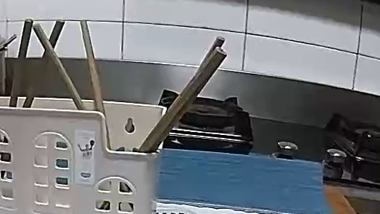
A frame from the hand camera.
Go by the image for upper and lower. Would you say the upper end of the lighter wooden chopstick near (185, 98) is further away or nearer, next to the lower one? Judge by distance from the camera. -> nearer
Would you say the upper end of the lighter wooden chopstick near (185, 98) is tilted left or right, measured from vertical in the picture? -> right
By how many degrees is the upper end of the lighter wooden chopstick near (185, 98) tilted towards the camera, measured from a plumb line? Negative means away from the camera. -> 18
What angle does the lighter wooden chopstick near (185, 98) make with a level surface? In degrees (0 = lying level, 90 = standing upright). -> 57 deg
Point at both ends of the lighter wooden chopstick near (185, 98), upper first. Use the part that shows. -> (227, 42) and (142, 155)
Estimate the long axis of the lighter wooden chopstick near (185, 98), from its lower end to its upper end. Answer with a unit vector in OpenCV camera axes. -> (0.55, -0.72, -0.44)
